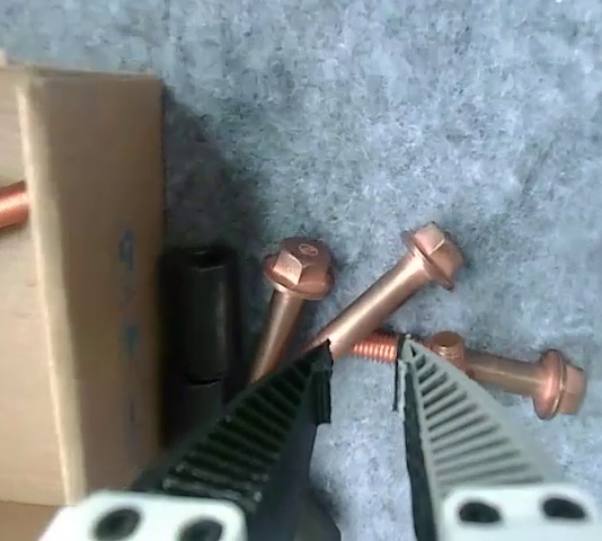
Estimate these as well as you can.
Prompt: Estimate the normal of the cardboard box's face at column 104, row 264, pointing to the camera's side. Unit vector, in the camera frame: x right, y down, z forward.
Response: (0.99, 0.10, -0.13)

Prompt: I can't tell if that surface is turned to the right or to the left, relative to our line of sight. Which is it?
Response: right

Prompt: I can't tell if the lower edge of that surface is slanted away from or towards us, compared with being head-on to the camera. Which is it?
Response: away

